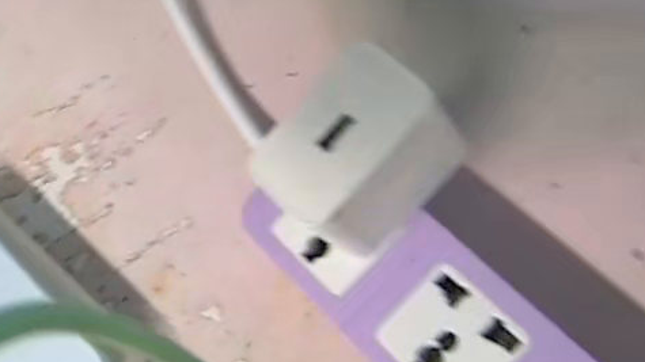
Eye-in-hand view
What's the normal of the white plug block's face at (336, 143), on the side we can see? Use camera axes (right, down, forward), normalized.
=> [-0.20, -0.23, -0.95]
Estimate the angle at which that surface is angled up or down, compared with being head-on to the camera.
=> Up by 16°
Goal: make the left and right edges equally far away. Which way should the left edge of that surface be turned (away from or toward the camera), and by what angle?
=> Turn it toward the camera by 11°
